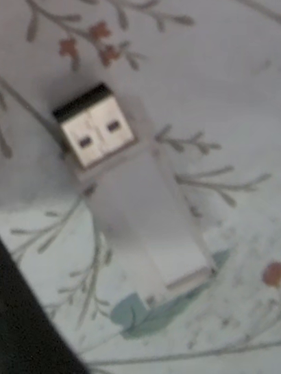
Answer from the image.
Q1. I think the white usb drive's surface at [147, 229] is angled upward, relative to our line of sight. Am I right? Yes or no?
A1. no

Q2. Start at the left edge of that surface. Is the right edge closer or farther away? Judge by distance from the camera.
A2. farther away

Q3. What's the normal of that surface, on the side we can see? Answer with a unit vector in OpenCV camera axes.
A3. (0.46, 0.66, -0.59)

